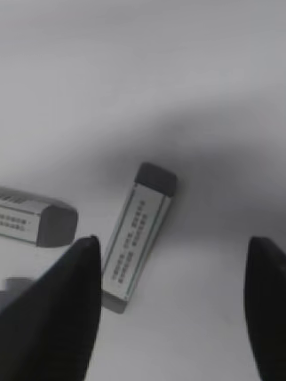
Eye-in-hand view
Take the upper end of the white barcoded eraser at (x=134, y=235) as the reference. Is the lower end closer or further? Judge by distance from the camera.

Further

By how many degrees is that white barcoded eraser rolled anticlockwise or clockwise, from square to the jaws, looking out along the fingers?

Clockwise by 20°

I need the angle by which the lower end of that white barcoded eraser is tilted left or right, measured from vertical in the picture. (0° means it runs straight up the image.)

Left by 20°

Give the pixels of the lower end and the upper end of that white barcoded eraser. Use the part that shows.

(x=108, y=308) and (x=159, y=167)

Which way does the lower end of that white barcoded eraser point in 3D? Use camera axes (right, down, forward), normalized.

x=-0.33, y=0.91, z=0.26

